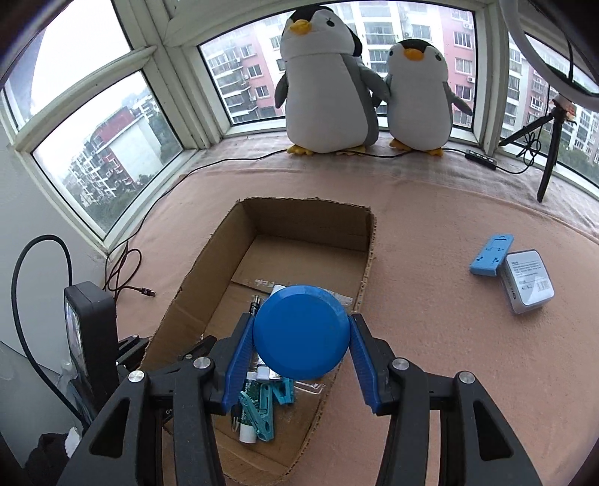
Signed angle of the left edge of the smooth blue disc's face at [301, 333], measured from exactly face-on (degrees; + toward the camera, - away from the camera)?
-2
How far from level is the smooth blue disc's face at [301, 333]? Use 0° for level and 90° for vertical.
24°
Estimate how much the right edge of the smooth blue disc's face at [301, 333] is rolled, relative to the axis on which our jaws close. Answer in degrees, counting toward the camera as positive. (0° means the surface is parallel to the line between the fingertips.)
3
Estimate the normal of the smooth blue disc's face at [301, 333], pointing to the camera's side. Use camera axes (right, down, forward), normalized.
[-0.05, -0.29, -0.96]
